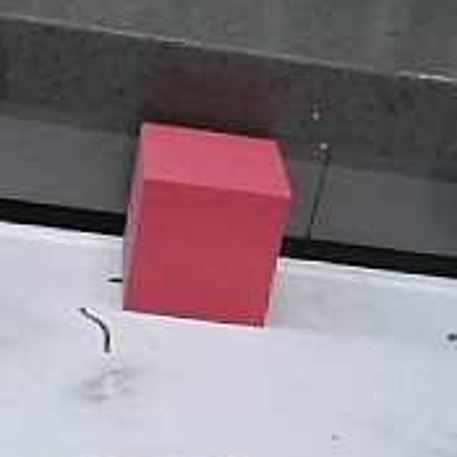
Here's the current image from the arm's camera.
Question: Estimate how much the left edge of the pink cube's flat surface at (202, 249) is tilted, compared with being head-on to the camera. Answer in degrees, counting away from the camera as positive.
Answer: -2

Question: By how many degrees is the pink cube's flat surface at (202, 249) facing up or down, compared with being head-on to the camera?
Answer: Down by 28 deg.

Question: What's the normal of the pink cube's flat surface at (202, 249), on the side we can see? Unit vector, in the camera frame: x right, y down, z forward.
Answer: x=0.05, y=0.46, z=-0.89

